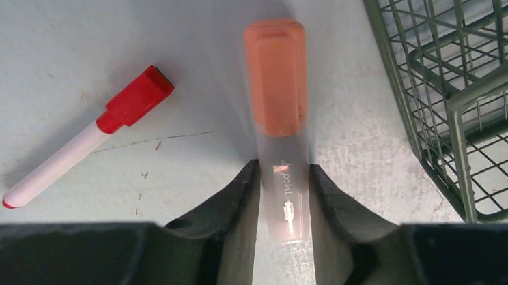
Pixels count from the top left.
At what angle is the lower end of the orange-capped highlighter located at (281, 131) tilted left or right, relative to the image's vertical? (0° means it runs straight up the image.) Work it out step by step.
Ends: lower (288, 243); upper (274, 19)
Result: right by 4°
